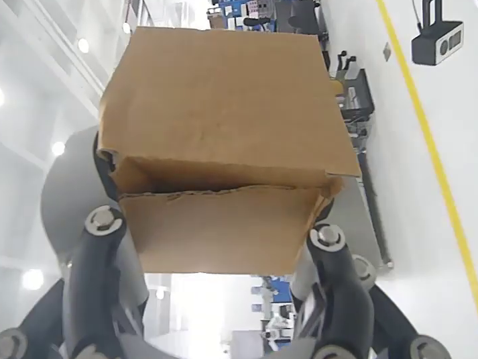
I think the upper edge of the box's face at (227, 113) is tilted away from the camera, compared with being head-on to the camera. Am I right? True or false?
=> True
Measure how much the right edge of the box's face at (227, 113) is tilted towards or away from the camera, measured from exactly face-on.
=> Away by 5°
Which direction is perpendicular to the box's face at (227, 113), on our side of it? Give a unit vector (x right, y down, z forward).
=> x=0.09, y=-0.58, z=-0.81
